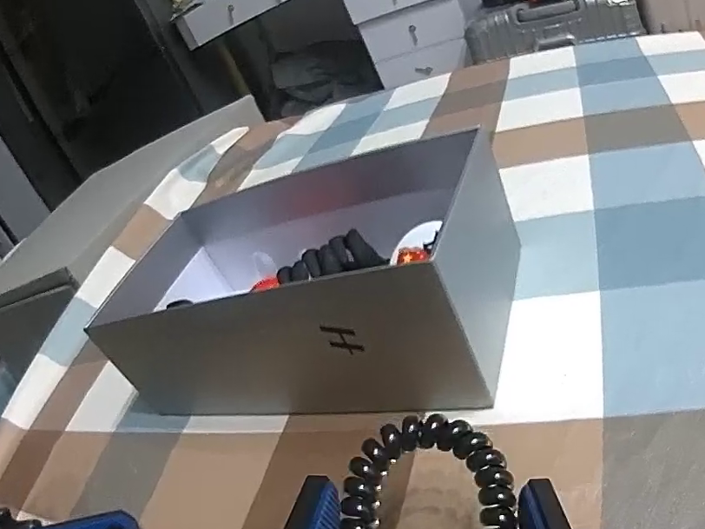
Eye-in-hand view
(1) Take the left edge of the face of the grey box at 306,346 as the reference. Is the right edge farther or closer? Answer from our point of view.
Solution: closer
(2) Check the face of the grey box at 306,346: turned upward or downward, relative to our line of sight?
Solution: downward
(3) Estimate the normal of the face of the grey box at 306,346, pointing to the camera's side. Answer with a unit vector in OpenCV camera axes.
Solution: (-0.32, 0.61, -0.72)
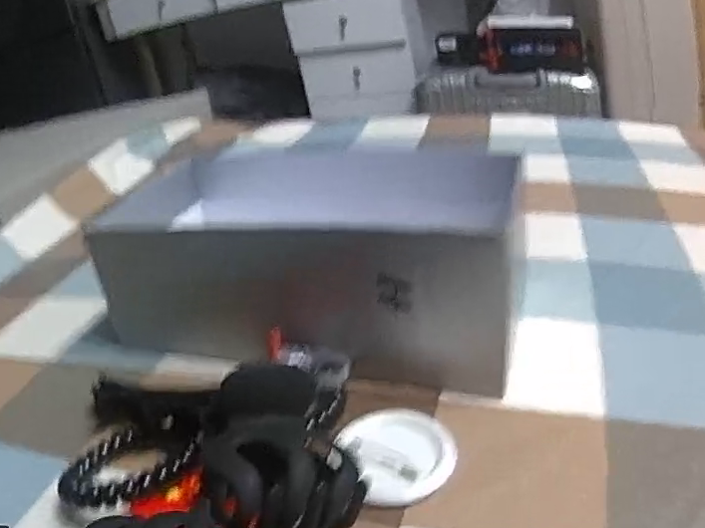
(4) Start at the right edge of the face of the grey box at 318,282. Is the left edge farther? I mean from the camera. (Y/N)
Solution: Y
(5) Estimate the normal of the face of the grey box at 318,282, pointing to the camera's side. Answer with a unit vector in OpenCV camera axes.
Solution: (-0.30, 0.42, -0.85)
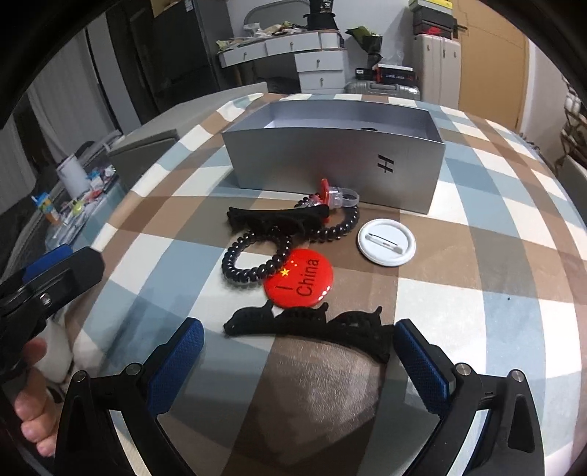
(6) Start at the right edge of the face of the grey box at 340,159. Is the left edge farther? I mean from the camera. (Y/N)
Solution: Y
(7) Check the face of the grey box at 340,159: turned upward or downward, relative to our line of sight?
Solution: downward
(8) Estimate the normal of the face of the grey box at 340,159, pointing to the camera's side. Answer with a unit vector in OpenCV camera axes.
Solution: (-0.35, 0.71, -0.61)
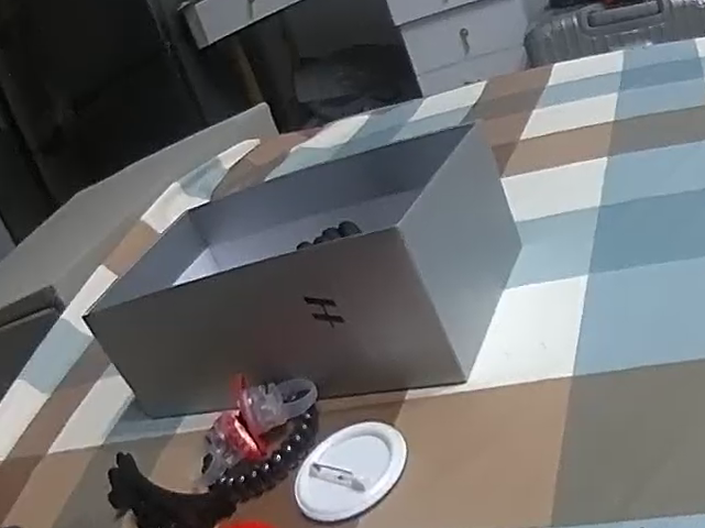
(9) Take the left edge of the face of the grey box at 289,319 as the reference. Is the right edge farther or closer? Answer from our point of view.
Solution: closer
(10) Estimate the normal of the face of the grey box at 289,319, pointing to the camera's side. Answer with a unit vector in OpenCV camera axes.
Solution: (-0.39, 0.52, -0.76)
